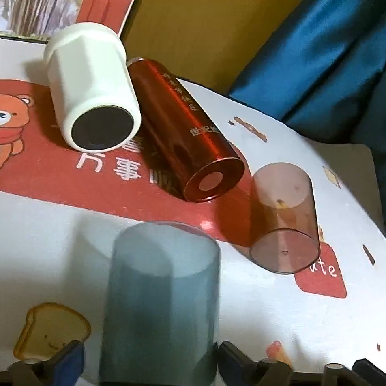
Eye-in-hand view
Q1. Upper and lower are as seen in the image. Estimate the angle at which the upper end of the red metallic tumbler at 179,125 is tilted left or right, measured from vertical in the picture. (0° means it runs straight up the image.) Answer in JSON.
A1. {"direction": "left", "degrees": 33}

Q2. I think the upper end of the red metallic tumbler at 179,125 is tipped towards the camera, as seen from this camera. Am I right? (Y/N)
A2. N

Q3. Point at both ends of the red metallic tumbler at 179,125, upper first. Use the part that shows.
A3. 132,59 and 221,194

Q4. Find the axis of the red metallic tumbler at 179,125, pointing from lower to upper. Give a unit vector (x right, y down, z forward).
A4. [-0.41, -0.79, 0.46]

